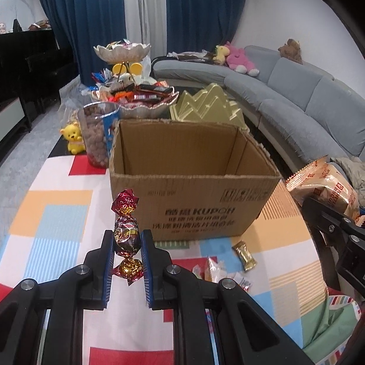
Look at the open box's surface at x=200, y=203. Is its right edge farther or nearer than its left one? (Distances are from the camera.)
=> Farther.
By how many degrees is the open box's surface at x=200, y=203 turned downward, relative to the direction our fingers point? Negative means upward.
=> 31
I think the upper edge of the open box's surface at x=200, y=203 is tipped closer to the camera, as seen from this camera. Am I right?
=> Yep.
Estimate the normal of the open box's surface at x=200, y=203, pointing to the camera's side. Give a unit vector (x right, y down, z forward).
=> (0.17, 0.69, -0.70)
